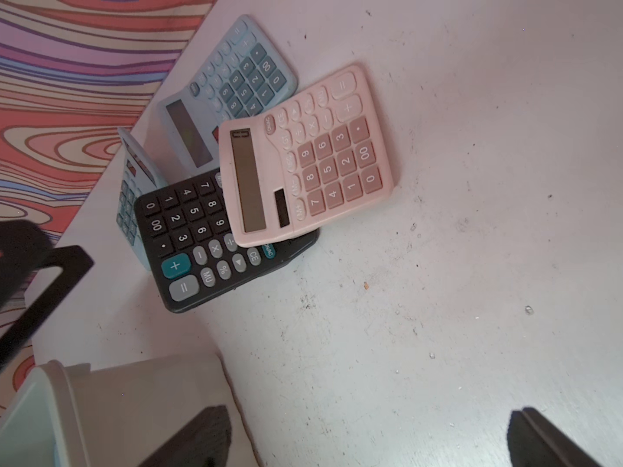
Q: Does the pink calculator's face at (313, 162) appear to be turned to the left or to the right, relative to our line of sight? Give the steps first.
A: Normal (right, down, forward): x=-0.48, y=-0.21, z=-0.85
Result: Left.
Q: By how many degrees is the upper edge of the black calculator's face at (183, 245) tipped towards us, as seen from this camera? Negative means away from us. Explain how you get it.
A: Normal (right, down, forward): x=-0.11, y=-0.36, z=-0.93
Result: -21
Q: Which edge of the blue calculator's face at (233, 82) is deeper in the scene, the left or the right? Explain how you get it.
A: Normal (right, down, forward): x=-0.53, y=-0.17, z=-0.83
Result: Left.
